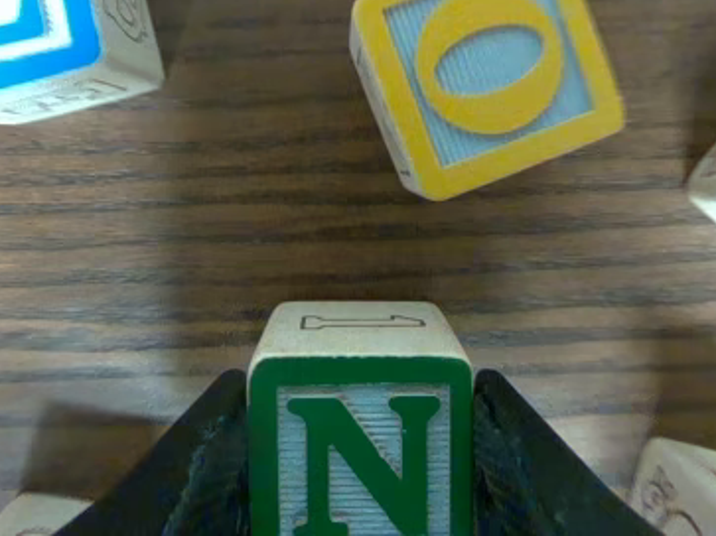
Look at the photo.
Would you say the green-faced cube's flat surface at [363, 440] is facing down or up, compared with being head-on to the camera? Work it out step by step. Normal (right, down, forward): [0.04, 0.08, -1.00]
Result: down
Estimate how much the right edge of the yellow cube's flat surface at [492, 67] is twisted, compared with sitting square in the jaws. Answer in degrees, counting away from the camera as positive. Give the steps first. Normal (right, down, forward): [0.03, 0.16, -0.99]
Line between the fingertips: [1.00, 0.01, 0.01]
Result: 1
